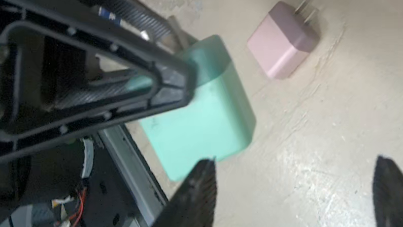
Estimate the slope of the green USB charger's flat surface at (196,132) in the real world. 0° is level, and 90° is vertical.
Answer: 35°
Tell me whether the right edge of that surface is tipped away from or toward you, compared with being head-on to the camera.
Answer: Toward me
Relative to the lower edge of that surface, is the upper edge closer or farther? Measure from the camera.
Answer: Closer
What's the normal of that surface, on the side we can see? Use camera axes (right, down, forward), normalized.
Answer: x=-0.30, y=0.43, z=-0.85
